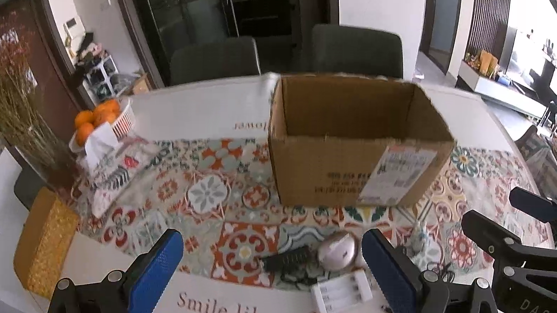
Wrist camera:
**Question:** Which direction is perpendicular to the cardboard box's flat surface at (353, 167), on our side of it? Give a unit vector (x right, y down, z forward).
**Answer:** [-0.10, 0.75, -0.66]

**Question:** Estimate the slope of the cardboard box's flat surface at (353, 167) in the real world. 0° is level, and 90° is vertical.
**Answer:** 90°

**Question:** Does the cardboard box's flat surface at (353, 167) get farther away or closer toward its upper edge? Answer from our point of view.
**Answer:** Closer

